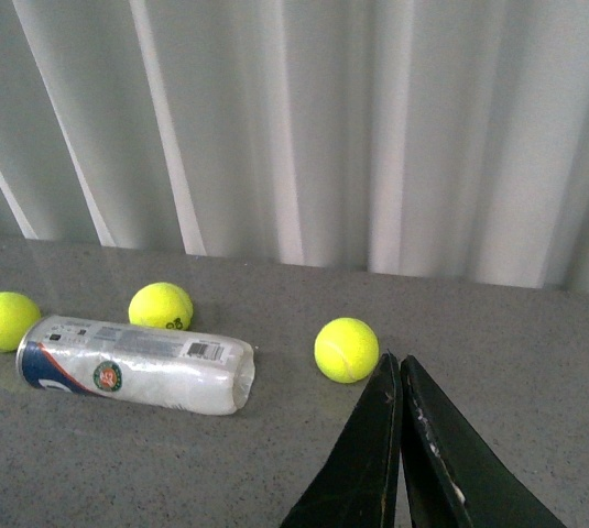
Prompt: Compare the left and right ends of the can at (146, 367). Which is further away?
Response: left

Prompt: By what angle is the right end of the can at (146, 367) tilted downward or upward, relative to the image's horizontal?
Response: down by 10°

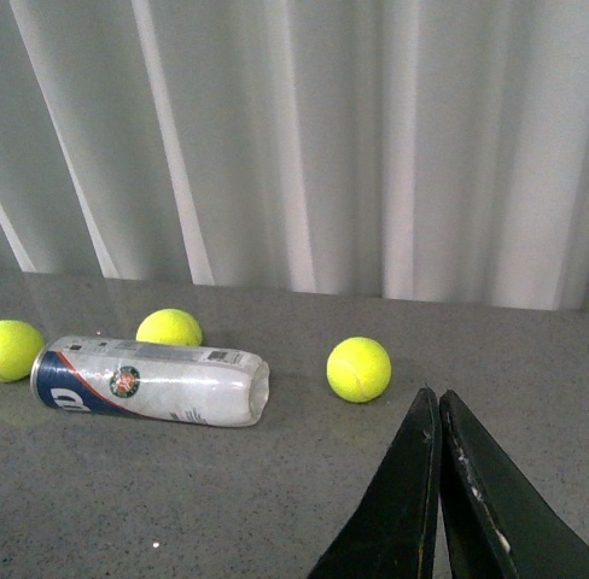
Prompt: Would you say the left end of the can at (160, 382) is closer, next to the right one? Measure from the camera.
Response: no

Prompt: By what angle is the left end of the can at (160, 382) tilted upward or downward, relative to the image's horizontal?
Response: up by 5°

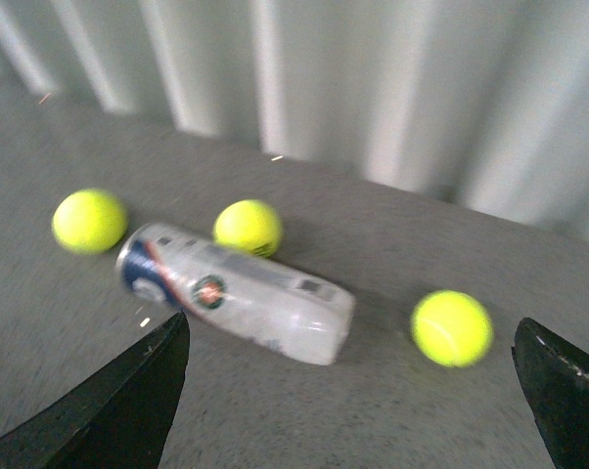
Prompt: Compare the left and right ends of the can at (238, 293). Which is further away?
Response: left

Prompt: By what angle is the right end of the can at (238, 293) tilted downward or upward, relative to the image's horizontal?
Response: down by 22°

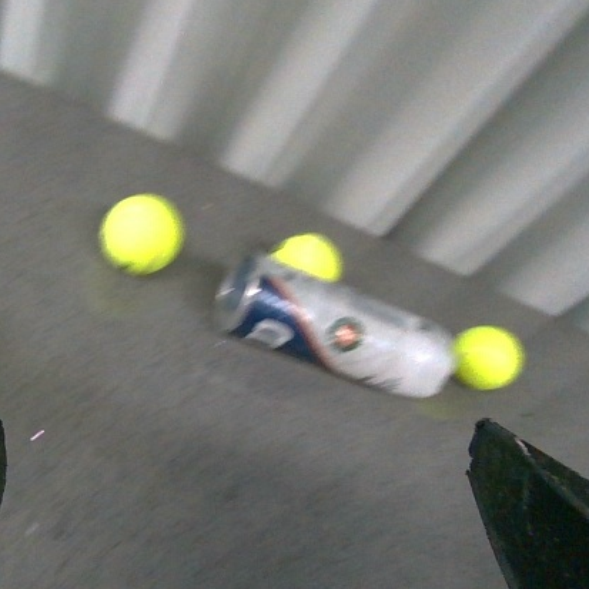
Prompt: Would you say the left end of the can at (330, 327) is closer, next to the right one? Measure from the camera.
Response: yes

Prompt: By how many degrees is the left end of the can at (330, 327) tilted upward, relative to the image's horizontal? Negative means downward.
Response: 21

